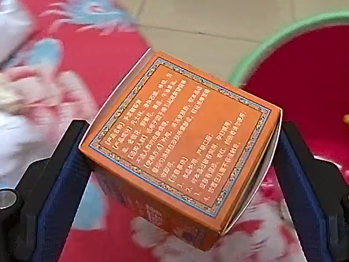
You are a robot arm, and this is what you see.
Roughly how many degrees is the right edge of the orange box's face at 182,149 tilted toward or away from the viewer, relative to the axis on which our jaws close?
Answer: Away by 2°
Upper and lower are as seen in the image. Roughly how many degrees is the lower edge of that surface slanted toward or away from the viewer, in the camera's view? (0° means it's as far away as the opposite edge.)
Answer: Toward by 22°
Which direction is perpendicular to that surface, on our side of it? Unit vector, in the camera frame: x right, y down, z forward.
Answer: [0.03, -0.42, -0.91]
